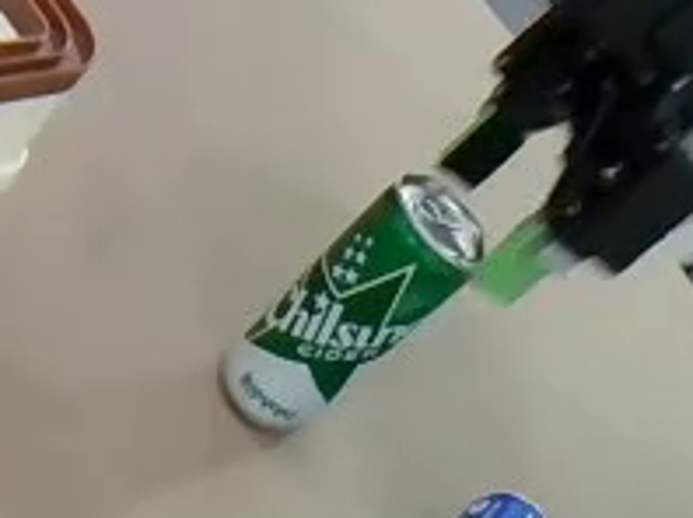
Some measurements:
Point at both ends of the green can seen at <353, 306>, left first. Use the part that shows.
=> <242, 414> and <466, 200>
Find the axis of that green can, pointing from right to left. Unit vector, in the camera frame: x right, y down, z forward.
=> x=-0.61, y=0.61, z=0.50
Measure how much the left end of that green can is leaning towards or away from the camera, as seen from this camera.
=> Away from the camera by 32 degrees
